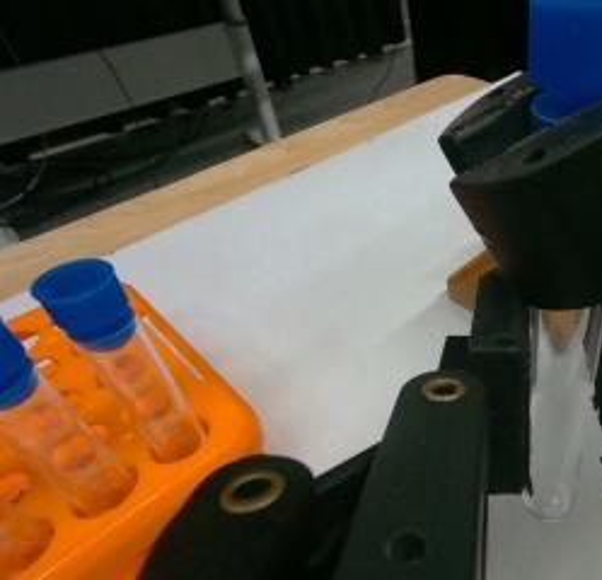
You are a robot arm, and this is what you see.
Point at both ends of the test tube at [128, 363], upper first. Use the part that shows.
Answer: [62, 264] and [189, 455]
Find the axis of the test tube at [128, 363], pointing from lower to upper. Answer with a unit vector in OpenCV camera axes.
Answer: (-0.17, -0.72, -0.67)
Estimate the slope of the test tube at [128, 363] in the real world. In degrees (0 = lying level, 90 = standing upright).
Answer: 85 degrees
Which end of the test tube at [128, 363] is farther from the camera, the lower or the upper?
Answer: Lower
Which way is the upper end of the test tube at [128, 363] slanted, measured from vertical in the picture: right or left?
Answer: Left
